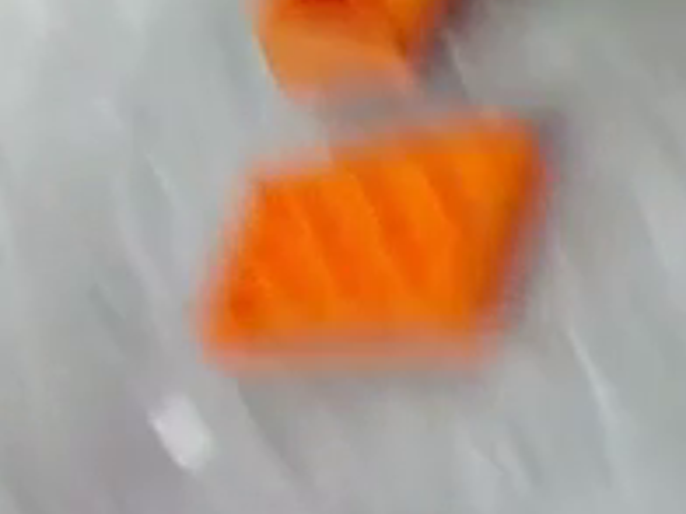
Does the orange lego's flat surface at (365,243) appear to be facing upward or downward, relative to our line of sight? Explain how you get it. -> Normal (right, down, forward): x=-0.69, y=-0.35, z=-0.64
Result: Upward
